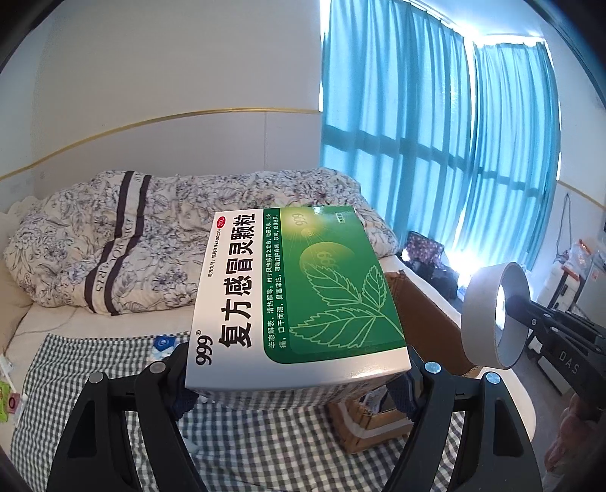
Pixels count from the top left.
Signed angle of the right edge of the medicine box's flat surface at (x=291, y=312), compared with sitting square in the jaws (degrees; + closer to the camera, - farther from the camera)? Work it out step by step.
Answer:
Normal (right, down, forward): [0.02, -0.69, -0.73]
Line between the fingertips: [1.00, 0.01, 0.05]
Result: 1
